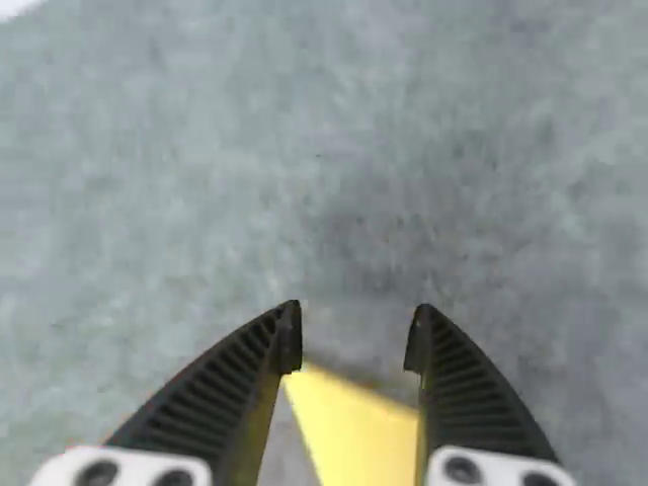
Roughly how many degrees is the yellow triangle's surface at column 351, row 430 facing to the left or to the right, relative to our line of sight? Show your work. Normal (right, down, forward): [-0.18, -0.23, -0.96]
Result: Left by 7°.
